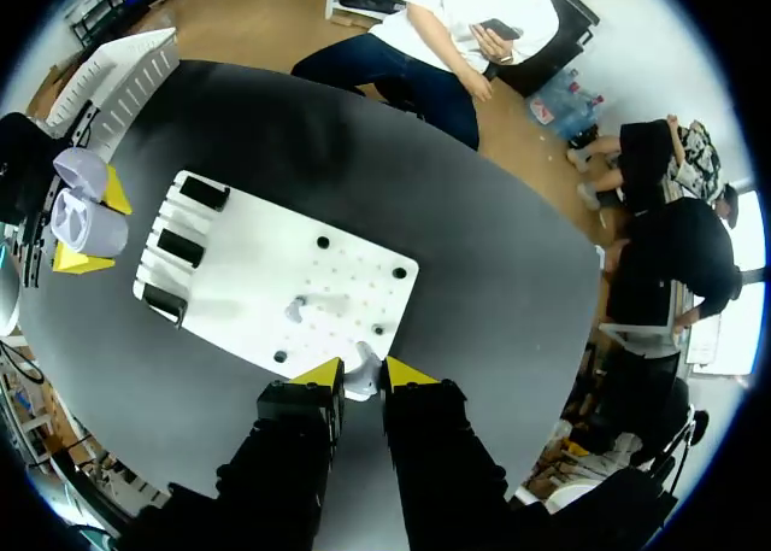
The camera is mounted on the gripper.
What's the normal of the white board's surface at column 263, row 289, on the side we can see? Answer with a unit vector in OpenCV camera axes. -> [0.24, -0.05, -0.97]
